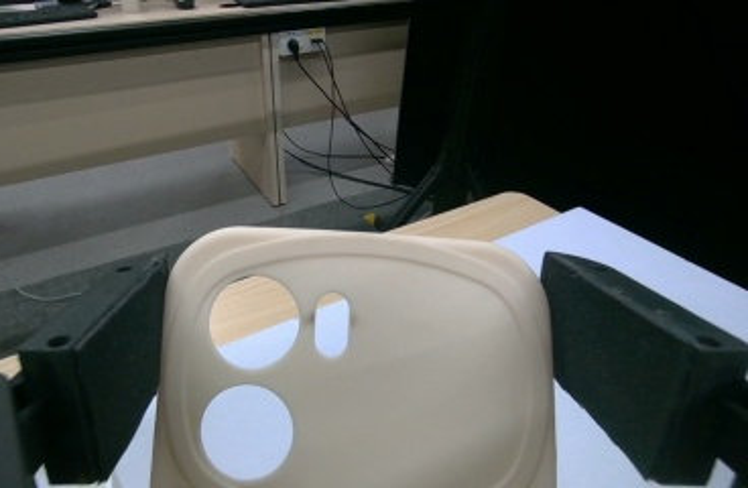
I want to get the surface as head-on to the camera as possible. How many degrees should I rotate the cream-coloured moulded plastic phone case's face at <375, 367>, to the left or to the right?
turn it 7 degrees left
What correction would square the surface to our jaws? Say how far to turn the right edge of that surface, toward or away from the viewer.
turn it 1 degree away from the viewer
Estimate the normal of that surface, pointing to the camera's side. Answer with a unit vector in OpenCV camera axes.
(0.11, -0.08, -0.99)
